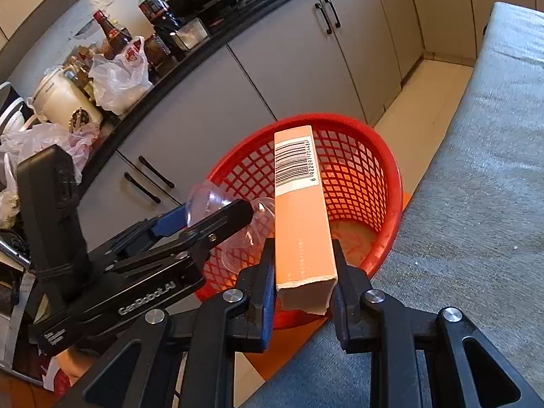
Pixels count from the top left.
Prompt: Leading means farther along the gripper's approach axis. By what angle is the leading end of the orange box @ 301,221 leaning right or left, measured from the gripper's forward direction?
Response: Left by 4 degrees

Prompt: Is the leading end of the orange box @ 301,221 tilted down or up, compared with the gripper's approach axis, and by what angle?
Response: Up by 29 degrees

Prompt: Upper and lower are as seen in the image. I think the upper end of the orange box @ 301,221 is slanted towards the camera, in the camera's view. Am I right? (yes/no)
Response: No

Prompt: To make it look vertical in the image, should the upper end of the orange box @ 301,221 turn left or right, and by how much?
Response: Turn it right by 4 degrees

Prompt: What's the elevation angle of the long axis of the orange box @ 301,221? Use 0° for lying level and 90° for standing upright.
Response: 4 degrees

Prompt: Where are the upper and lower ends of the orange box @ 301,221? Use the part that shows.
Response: 293,126 and 308,316

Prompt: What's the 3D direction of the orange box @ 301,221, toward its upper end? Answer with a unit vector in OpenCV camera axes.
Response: x=0.01, y=-0.76, z=0.64

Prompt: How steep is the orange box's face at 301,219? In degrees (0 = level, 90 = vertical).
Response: 13 degrees

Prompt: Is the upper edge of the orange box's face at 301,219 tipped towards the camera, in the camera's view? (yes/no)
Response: No

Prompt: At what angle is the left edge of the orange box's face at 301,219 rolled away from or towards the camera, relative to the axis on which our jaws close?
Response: Away from the camera by 13 degrees

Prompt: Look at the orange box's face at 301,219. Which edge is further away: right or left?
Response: The left edge

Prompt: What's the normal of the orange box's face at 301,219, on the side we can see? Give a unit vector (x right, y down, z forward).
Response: x=-0.29, y=-0.64, z=-0.72

